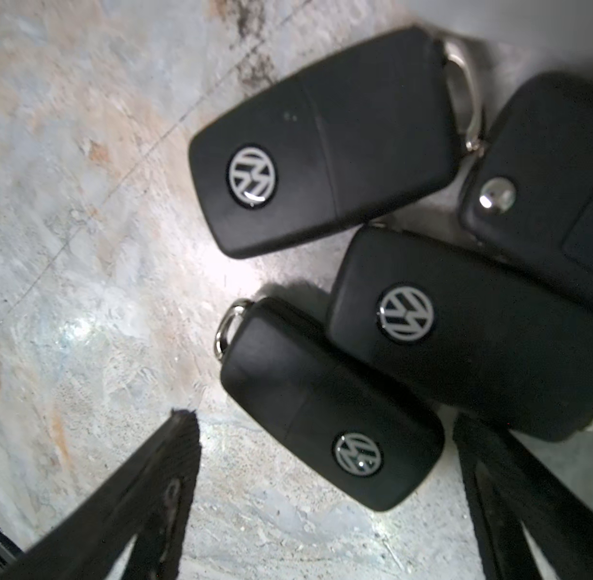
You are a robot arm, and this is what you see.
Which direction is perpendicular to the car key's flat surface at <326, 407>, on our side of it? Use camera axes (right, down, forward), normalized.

x=-0.28, y=0.15, z=-0.95

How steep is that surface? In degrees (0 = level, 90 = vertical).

2°.

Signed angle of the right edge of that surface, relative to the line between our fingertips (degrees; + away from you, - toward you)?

-12

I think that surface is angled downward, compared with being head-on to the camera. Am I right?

Yes.

